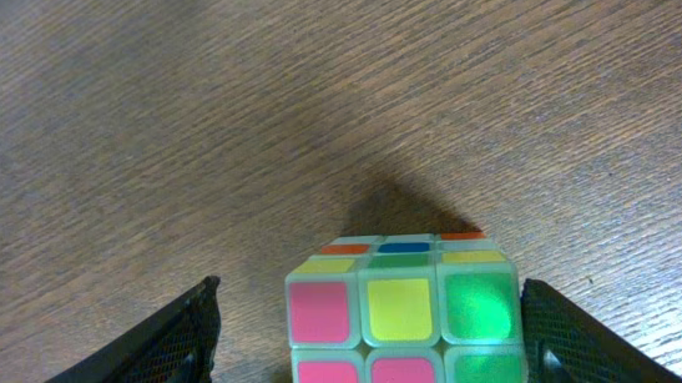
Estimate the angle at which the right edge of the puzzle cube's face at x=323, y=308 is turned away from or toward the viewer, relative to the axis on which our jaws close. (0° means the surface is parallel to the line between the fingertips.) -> Toward by 12°
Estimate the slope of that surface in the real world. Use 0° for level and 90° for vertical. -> 2°
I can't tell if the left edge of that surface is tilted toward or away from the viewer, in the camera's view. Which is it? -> Away
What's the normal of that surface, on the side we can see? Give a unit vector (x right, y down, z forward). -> (-0.25, 0.01, -0.97)
